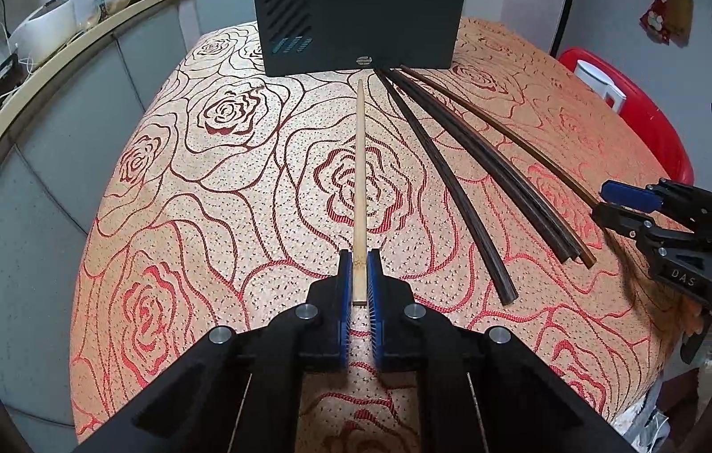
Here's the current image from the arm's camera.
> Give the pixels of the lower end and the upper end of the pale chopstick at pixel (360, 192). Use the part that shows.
(359, 306) and (360, 78)
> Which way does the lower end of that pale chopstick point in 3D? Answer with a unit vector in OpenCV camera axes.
x=-0.01, y=0.83, z=-0.55
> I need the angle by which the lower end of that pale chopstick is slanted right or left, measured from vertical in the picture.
0 degrees
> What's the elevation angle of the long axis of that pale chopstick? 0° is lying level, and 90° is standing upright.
1 degree
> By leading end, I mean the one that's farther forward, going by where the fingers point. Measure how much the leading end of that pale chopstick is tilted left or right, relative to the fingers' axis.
1 degree right
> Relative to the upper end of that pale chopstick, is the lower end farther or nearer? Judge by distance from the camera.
Nearer
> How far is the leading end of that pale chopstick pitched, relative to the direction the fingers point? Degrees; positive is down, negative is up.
-34
